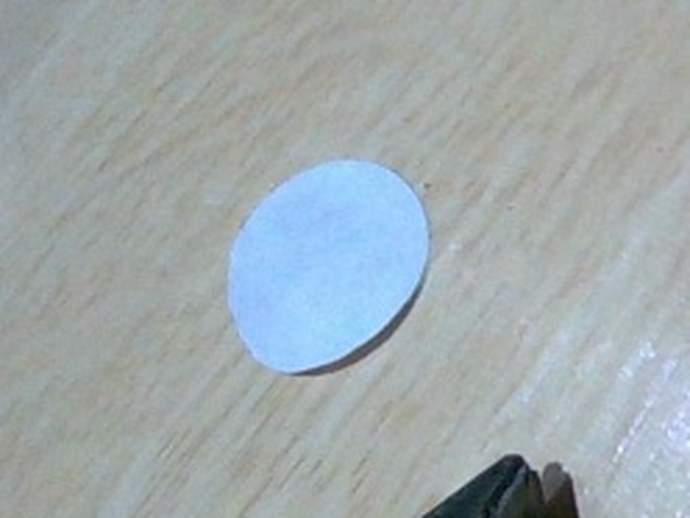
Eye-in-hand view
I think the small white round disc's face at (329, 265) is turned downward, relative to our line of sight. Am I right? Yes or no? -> No
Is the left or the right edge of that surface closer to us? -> Right
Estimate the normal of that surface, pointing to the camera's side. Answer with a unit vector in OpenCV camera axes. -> [-0.60, -0.36, -0.71]
